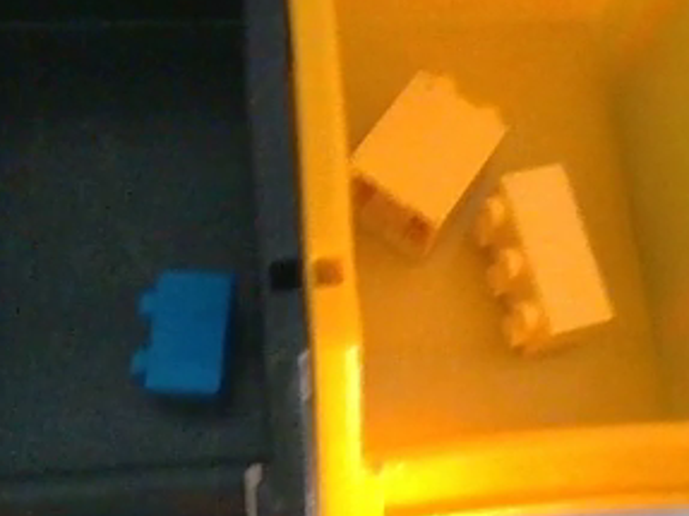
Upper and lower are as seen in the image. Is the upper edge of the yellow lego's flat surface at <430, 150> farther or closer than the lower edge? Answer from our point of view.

farther

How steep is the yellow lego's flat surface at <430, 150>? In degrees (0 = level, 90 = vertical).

0°

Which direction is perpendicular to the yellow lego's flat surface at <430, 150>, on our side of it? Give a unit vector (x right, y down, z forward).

[0.08, -0.32, -0.94]

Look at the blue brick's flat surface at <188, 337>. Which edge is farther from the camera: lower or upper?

upper

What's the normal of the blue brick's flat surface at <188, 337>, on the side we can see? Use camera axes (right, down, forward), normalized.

[0.06, -0.32, -0.95]

